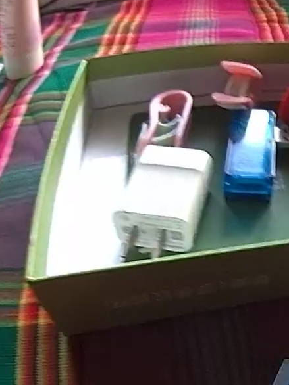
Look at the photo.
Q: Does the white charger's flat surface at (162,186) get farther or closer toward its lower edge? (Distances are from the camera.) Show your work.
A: Normal (right, down, forward): [-0.13, -0.69, -0.72]
Result: Closer
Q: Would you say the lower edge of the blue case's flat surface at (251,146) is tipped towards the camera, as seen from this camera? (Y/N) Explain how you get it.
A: Normal (right, down, forward): [-0.16, -0.69, -0.71]
Result: Y
